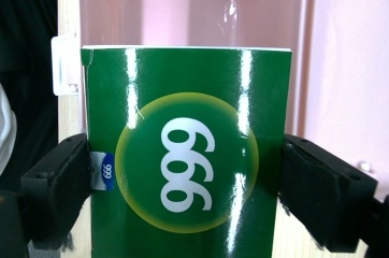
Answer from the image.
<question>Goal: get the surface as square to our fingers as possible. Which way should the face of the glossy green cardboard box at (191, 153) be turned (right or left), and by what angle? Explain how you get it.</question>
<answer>Normal (right, down, forward): [0.12, 0.16, -0.98]
Fingers: [-0.14, -0.31, 0.94]
Result: turn it right by 2°</answer>
